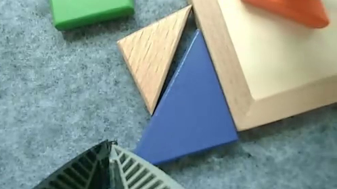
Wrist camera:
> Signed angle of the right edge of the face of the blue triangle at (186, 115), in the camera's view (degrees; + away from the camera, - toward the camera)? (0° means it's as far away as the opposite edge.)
6
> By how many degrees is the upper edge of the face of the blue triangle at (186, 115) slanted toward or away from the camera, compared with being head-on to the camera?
away by 3°
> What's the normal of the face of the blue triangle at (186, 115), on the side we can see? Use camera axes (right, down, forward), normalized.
(0.05, -0.12, -0.99)
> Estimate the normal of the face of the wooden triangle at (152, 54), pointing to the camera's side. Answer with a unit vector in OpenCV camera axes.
(0.05, -0.13, -0.99)
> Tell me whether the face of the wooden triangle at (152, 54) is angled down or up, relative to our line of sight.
up
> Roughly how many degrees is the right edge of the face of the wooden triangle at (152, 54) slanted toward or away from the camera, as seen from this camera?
0°
